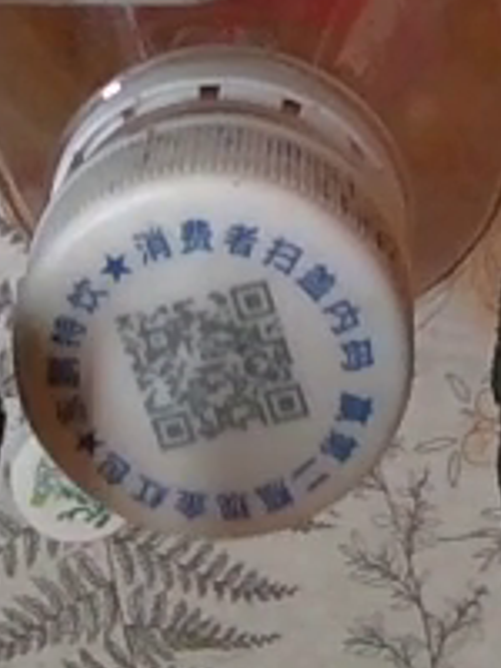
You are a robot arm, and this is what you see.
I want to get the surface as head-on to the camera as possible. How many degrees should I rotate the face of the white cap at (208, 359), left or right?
Turn it 4° right.
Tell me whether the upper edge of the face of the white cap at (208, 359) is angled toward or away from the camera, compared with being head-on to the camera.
Toward the camera.
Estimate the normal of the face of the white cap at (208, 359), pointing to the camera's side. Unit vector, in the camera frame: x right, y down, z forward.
x=-0.03, y=0.54, z=-0.84
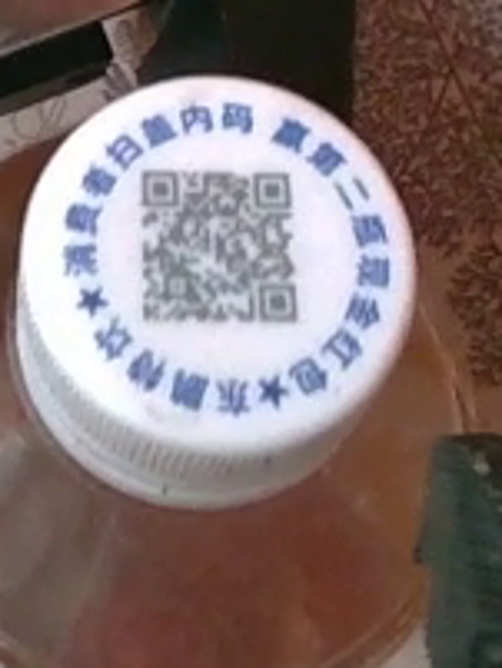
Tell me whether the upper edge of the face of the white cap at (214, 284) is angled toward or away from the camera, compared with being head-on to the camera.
Away from the camera.
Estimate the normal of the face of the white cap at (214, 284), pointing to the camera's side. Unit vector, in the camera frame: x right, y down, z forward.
x=0.15, y=-0.21, z=-0.97
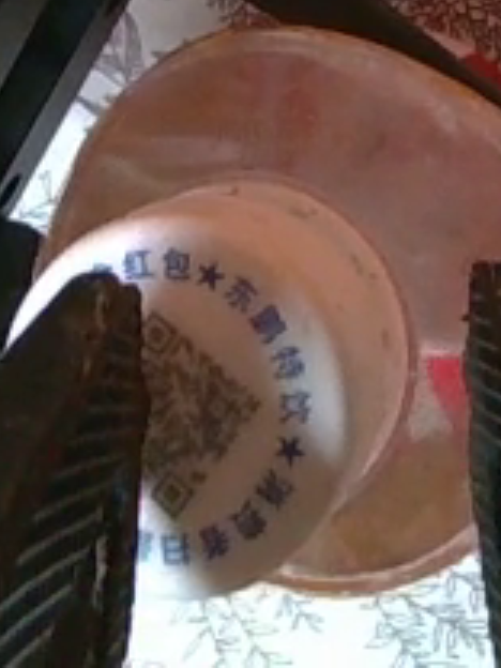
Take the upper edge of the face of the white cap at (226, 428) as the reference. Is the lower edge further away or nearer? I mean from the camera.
Further away.
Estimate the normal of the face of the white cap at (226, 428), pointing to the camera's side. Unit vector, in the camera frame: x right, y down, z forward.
x=-0.28, y=0.22, z=-0.94
